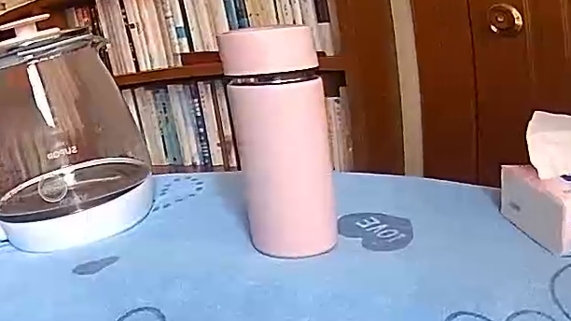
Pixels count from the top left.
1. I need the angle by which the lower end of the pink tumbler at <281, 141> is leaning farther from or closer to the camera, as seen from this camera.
14° farther from the camera
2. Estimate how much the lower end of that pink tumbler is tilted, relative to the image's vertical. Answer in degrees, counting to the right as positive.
8
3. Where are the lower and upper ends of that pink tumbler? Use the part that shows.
<293, 257> and <263, 27>
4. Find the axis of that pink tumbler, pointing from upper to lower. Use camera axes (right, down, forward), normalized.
[0.09, 0.96, 0.26]
